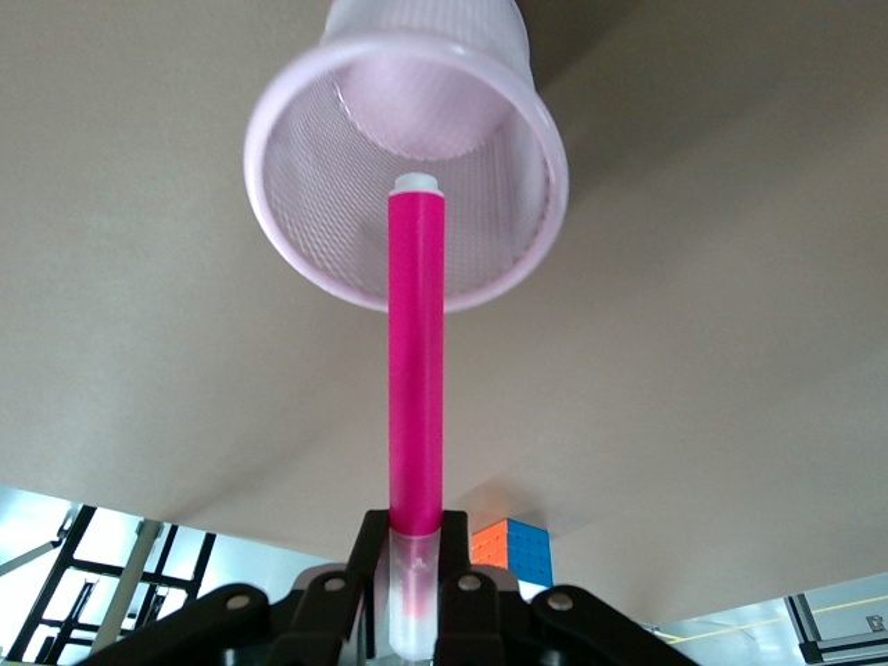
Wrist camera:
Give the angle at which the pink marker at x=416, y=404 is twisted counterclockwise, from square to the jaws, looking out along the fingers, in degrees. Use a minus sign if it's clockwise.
-2

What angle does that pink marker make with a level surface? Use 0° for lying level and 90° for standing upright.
41°

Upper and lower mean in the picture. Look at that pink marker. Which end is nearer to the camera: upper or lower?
The upper end

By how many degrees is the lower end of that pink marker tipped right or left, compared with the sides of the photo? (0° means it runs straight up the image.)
0°

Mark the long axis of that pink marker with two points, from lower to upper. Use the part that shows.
x=414, y=659 and x=418, y=174

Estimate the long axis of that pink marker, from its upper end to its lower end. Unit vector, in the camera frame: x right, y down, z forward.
x=-0.02, y=0.99, z=0.13

